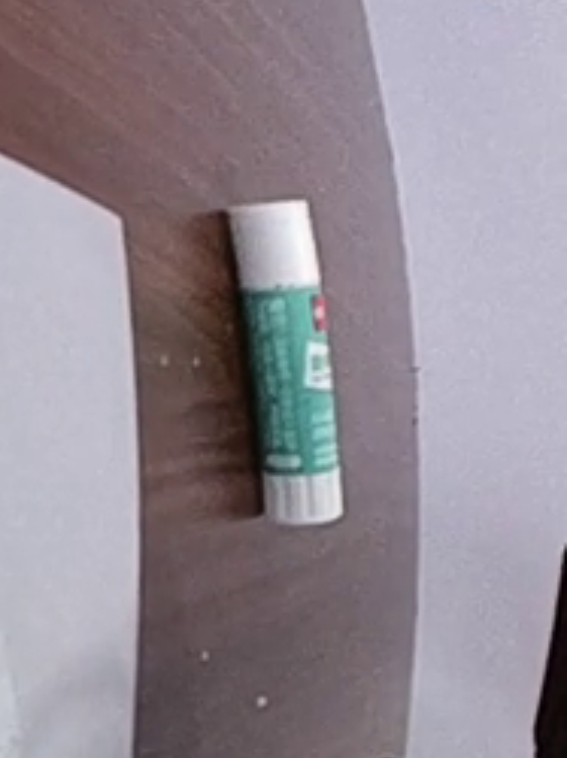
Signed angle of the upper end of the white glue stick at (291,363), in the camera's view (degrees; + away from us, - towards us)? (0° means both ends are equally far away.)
-5

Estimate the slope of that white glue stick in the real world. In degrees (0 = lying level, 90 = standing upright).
0°

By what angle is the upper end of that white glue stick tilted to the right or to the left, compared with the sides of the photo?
To the left by 7°

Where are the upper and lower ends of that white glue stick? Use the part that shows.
(267,201) and (305,525)

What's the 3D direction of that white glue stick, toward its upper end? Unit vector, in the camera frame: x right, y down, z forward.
(-0.09, -0.99, -0.10)

